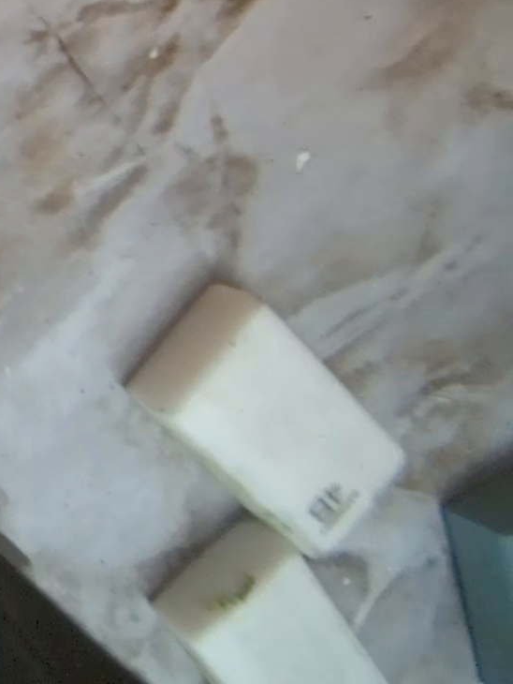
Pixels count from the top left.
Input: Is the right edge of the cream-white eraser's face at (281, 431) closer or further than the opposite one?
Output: Further
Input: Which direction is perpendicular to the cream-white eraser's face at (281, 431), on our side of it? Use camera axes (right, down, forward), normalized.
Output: (0.73, 0.33, -0.60)
